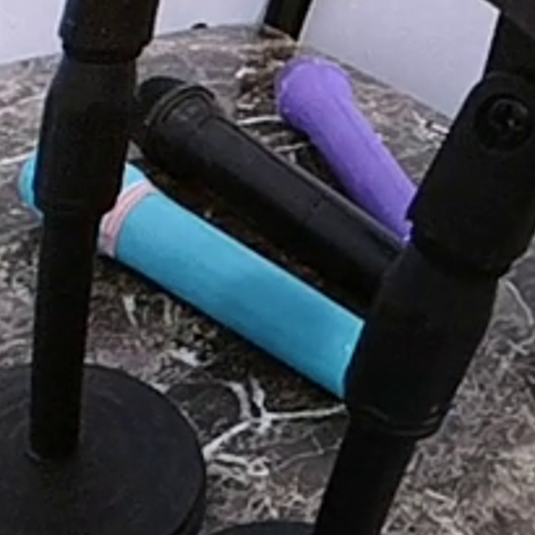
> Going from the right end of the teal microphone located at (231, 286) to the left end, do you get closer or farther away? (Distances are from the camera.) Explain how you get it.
Ends: left (100, 205); right (361, 368)
Axis, right to left (right, down, forward): (-0.78, -0.49, 0.38)
Result: Farther away
